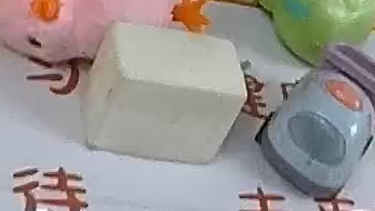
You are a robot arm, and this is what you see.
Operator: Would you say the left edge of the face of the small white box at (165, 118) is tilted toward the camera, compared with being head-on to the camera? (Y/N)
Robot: Y
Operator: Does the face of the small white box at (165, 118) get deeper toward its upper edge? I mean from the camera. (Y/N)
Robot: N
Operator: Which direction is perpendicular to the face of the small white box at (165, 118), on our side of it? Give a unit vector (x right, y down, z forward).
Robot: (0.16, 0.74, -0.66)
